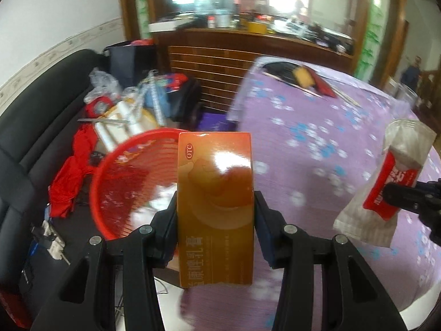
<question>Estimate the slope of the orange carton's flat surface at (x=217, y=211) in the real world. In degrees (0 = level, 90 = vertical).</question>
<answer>23 degrees</answer>
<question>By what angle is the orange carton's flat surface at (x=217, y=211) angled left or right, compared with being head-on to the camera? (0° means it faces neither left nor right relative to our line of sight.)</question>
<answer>right by 3 degrees</answer>
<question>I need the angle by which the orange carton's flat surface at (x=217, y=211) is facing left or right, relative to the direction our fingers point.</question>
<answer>right by 2 degrees</answer>
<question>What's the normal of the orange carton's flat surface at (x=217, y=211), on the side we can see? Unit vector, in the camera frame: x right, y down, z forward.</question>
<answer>(0.06, -0.22, -0.97)</answer>
